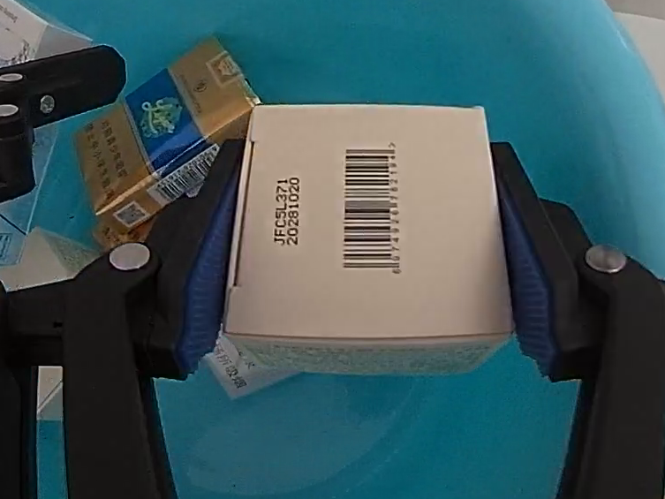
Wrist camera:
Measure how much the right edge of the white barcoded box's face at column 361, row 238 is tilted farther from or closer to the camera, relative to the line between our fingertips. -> closer by 2 deg
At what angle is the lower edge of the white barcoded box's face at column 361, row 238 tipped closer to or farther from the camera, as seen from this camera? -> closer by 22 deg
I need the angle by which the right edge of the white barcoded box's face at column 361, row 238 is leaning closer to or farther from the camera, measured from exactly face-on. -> closer by 1 deg
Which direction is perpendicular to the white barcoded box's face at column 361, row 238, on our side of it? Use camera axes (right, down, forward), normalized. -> [-0.07, -0.35, -0.93]
